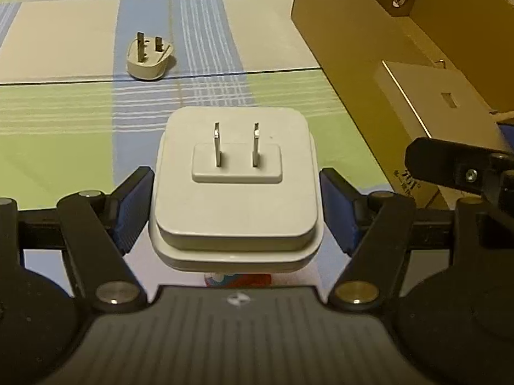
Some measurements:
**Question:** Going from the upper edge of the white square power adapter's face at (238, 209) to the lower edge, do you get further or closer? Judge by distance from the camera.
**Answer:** Closer

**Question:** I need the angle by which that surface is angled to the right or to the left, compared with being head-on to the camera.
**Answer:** 1° right

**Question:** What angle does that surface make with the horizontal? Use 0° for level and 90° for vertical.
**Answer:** 7°

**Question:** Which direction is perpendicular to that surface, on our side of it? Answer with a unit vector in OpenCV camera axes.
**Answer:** x=0.04, y=-0.51, z=-0.86

